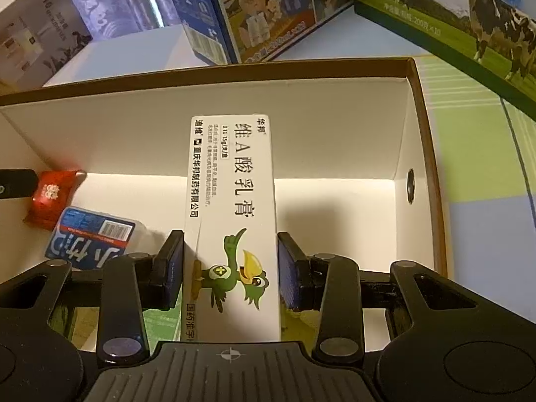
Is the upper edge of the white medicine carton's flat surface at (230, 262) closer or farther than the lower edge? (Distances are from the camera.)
farther
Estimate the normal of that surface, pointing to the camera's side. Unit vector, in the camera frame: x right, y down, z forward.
x=0.02, y=-0.45, z=-0.89
